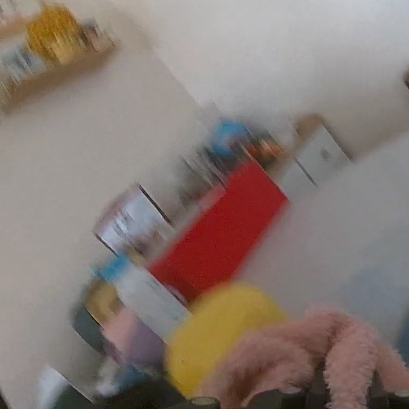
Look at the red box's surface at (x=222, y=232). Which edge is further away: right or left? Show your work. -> Normal (right, down, forward): x=0.52, y=-0.36, z=-0.78
Result: The right edge
